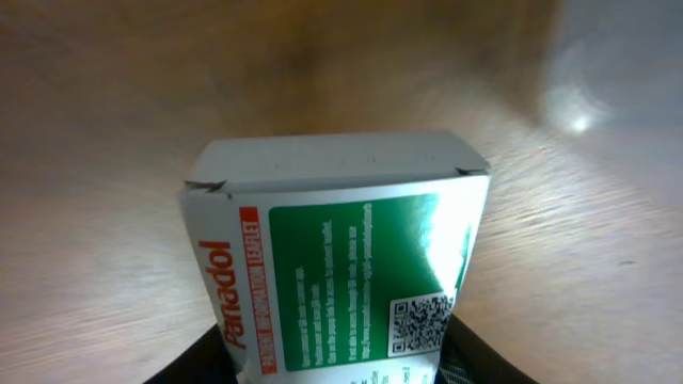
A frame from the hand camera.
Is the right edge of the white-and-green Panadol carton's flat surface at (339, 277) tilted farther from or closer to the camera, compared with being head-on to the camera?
Farther from the camera

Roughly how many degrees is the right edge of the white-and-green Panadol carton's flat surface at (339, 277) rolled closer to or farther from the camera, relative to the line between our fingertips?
Farther from the camera by 7 degrees

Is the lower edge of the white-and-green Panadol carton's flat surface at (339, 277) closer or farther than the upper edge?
Farther

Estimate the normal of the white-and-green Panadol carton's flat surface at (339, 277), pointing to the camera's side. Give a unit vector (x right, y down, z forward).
x=0.12, y=0.42, z=-0.90

